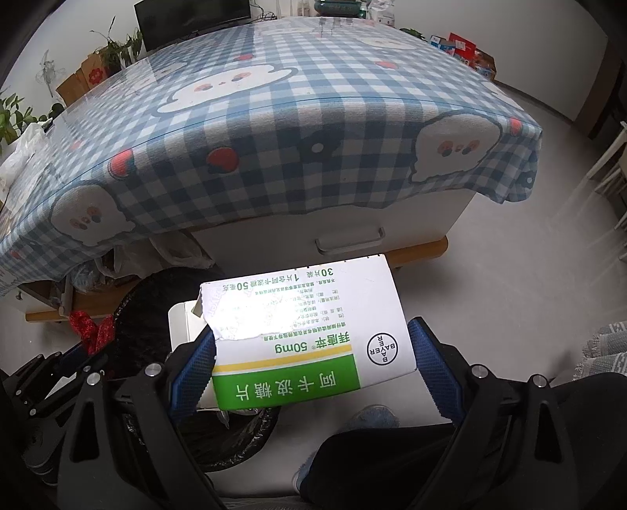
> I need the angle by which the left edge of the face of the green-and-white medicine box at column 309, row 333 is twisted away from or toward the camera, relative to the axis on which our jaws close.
Toward the camera by 4°.
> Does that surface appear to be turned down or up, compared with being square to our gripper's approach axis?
Up.
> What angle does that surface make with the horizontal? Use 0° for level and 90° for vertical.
6°.
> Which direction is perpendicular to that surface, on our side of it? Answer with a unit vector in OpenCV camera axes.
x=0.05, y=-0.39, z=-0.92
